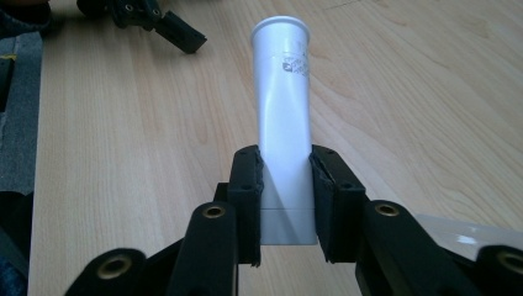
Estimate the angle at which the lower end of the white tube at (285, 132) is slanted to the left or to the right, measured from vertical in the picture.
3 degrees right
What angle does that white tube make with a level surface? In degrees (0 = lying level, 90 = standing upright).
21 degrees
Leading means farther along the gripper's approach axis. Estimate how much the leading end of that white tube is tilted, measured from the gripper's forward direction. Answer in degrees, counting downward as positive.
-64
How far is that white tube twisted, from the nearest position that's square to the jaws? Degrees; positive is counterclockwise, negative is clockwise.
3
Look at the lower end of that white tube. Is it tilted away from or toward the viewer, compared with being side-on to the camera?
toward
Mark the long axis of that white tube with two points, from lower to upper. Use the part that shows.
(291, 244) and (278, 16)
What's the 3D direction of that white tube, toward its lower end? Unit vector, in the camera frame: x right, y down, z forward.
[0.05, 0.99, -0.14]
